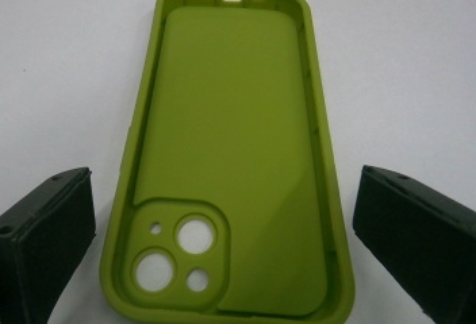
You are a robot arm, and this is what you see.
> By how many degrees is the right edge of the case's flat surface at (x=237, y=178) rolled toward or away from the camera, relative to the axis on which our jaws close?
0°
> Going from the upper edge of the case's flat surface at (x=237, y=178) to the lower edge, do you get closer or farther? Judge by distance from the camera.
closer
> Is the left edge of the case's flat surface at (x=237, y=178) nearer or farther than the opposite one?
nearer
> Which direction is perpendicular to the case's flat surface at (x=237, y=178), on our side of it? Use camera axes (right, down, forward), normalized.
[0.13, -0.44, -0.89]
